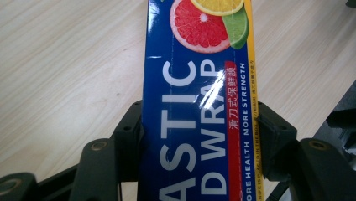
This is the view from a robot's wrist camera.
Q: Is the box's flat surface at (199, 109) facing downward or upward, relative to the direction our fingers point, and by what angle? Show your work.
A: Normal (right, down, forward): x=0.03, y=-0.23, z=-0.97
Fingers: x=0.00, y=-0.30, z=0.95
Result: 31 degrees upward
